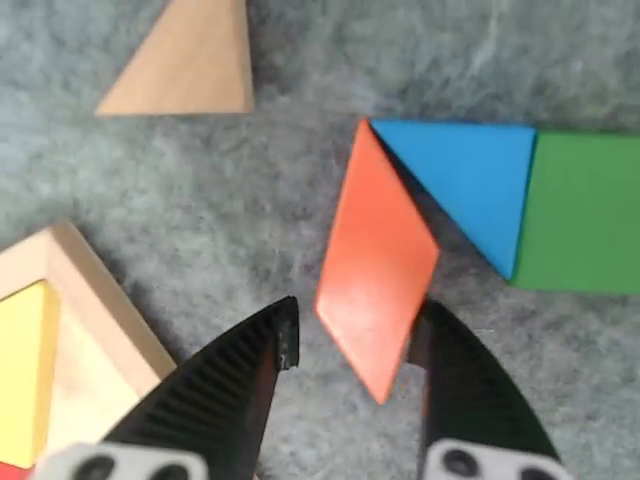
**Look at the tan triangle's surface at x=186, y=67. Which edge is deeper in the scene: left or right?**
Left.

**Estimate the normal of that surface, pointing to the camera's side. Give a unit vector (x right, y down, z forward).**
x=-0.11, y=0.36, z=-0.93

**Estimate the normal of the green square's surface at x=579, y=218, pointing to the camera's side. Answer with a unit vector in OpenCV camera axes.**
x=-0.08, y=0.34, z=-0.94

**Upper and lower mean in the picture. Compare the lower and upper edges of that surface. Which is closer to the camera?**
Upper.

